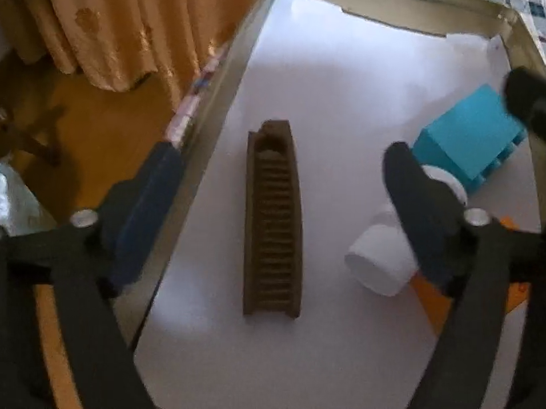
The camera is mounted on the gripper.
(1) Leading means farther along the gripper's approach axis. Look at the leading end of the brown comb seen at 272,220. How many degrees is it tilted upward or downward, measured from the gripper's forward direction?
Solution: 27° up
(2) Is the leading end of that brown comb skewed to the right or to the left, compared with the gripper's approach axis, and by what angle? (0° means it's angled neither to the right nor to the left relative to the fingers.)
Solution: 3° left
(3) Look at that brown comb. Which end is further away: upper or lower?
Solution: upper
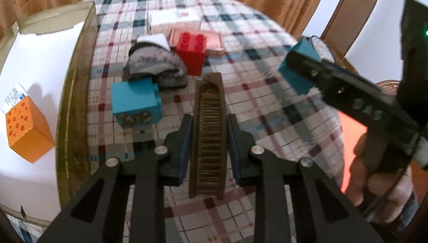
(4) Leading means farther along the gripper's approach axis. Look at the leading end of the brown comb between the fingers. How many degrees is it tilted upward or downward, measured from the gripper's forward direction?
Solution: 36° up
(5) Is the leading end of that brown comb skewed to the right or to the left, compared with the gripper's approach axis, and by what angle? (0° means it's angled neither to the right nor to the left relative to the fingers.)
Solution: 1° right
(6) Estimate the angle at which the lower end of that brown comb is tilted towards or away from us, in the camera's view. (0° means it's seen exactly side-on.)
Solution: 22° towards
